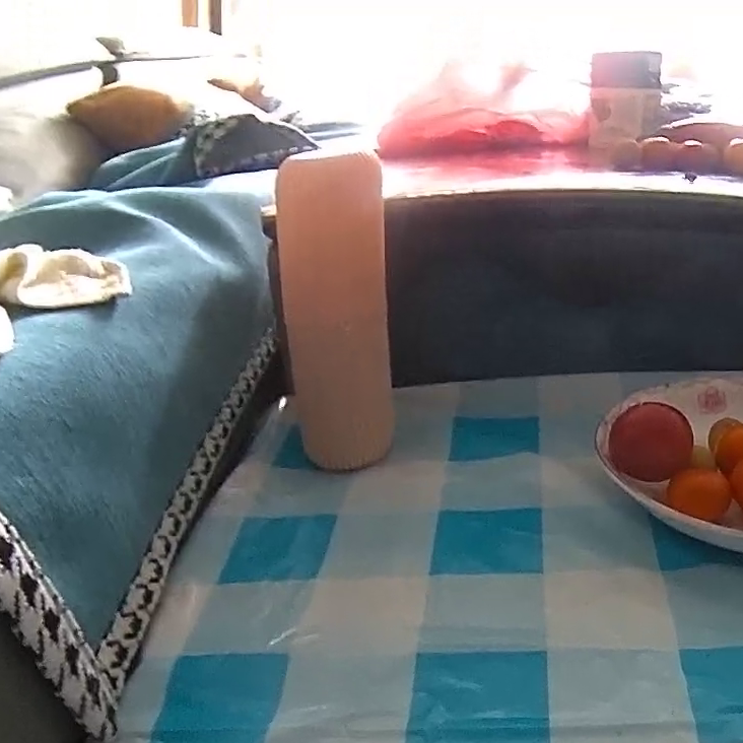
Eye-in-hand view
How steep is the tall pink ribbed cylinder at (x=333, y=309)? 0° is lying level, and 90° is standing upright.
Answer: 85°
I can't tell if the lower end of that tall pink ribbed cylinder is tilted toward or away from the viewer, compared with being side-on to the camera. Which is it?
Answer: away from the viewer
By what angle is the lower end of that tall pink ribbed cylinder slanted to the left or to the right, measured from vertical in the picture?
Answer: 3° to the right
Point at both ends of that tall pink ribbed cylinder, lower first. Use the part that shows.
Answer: (x=345, y=472) and (x=330, y=148)
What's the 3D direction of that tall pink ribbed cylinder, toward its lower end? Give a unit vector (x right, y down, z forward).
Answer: x=0.07, y=0.93, z=0.35
